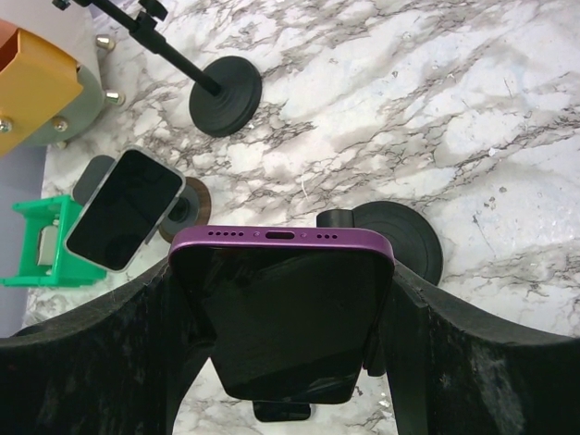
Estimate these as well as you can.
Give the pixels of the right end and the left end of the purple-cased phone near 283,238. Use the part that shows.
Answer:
394,241 and 170,234
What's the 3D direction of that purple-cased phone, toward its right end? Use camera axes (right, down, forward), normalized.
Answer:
[1.00, 0.04, -0.01]
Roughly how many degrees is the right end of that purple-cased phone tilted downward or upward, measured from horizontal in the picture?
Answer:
2 degrees down
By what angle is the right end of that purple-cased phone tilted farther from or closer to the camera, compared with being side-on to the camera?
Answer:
1 degree closer
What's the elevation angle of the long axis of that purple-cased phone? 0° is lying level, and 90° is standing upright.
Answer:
27 degrees
